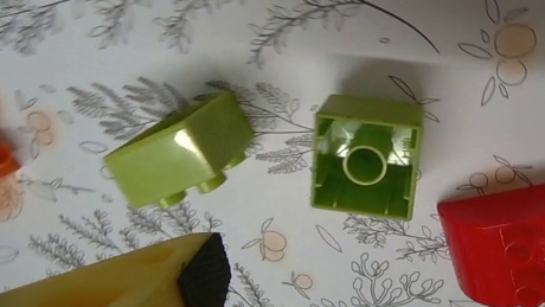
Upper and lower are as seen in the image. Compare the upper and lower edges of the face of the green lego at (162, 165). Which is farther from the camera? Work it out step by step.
Normal (right, down, forward): (-0.32, 0.44, -0.84)
Result: The lower edge.
